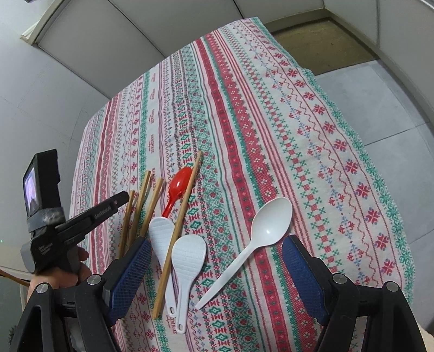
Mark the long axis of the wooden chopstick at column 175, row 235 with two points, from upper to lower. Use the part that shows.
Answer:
column 201, row 151 and column 154, row 319
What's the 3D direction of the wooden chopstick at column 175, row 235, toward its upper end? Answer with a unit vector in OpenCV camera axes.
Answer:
x=0.26, y=-0.93, z=0.25
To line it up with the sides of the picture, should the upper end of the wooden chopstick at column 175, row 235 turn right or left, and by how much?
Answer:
turn it left by 16°
